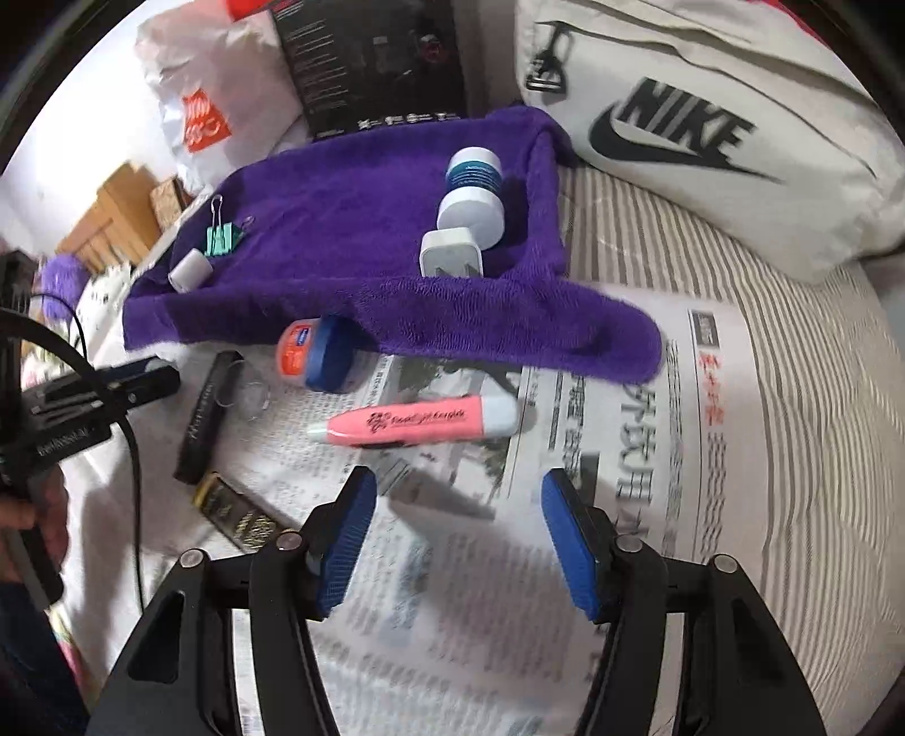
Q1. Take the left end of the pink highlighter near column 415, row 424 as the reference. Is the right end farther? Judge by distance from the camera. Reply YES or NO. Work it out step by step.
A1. Ends: right column 521, row 415; left column 309, row 430
Axis, left to right (right, down, forward): (0.99, -0.10, -0.11)
Result: NO

